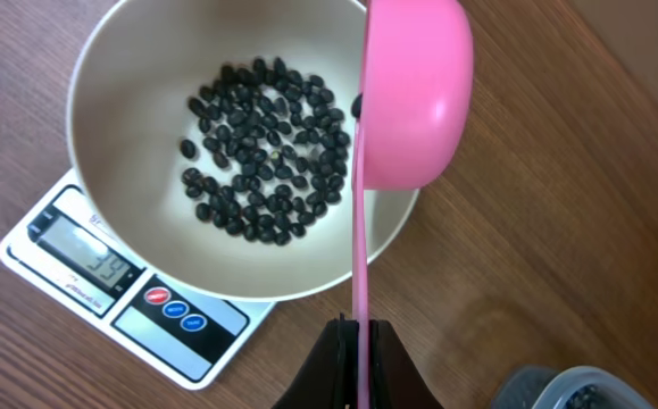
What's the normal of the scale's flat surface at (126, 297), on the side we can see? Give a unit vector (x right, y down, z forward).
x=0.13, y=0.00, z=-0.99
